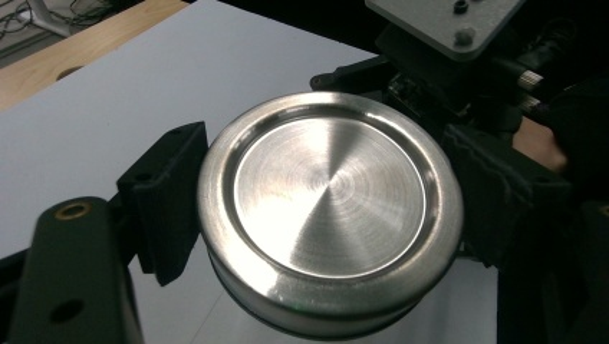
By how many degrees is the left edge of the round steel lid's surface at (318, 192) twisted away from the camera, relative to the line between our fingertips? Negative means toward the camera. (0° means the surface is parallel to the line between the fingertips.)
-1

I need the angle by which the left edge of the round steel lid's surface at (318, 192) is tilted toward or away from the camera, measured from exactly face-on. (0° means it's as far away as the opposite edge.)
4° toward the camera

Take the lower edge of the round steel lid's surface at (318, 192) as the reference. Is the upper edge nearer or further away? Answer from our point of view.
further away

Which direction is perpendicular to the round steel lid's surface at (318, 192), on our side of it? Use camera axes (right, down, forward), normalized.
x=0.03, y=-0.49, z=-0.87

